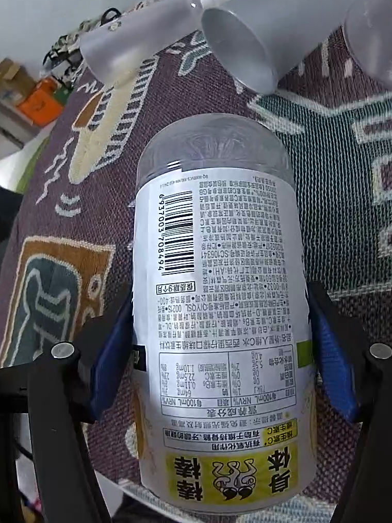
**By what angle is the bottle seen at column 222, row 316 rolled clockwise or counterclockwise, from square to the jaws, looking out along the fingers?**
5° CCW

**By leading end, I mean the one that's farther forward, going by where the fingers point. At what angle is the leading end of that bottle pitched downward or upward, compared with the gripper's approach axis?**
52° up

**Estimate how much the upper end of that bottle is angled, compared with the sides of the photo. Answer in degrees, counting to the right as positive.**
-4

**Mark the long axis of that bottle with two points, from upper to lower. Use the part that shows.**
column 208, row 114 and column 238, row 514

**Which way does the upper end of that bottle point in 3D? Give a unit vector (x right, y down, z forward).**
[-0.05, -0.97, 0.24]

